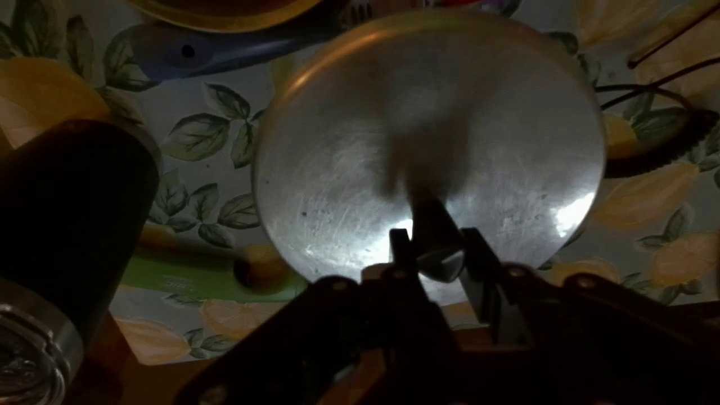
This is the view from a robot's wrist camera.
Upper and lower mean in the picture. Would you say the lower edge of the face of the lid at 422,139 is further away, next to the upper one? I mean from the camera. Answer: yes
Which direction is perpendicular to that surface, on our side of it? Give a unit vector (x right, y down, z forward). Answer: [0.03, 0.62, -0.78]
